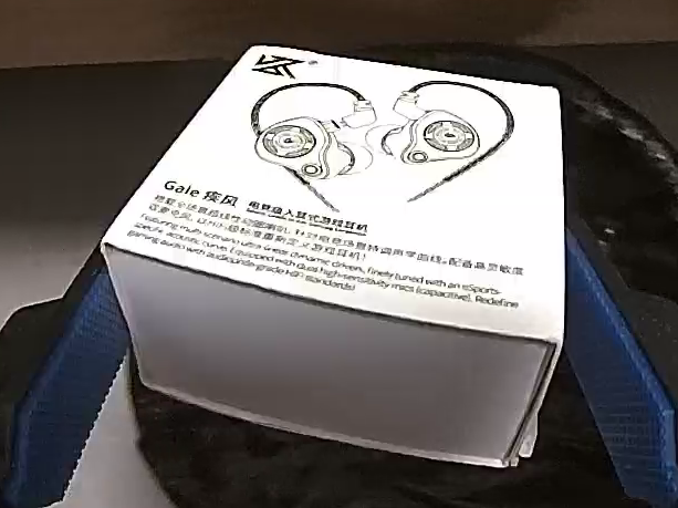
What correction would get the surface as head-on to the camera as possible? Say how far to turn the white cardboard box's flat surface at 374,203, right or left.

Turn it 7° left

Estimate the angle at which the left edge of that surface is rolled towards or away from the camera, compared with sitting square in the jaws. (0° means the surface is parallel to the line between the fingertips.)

2° towards the camera

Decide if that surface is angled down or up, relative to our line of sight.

Up

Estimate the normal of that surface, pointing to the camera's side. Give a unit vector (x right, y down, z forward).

(0.05, -0.67, -0.74)

